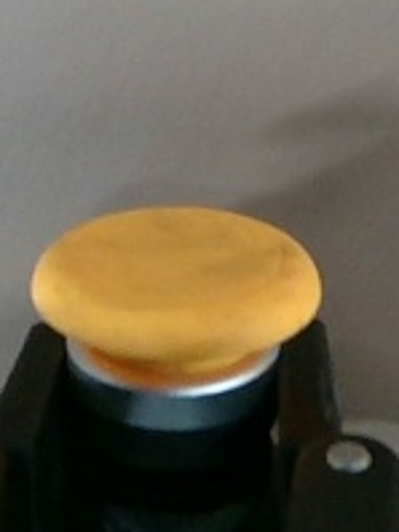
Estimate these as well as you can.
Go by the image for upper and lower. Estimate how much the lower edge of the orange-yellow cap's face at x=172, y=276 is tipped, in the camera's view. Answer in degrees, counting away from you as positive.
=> -56
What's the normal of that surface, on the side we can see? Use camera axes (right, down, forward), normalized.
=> x=-0.07, y=-0.83, z=-0.55
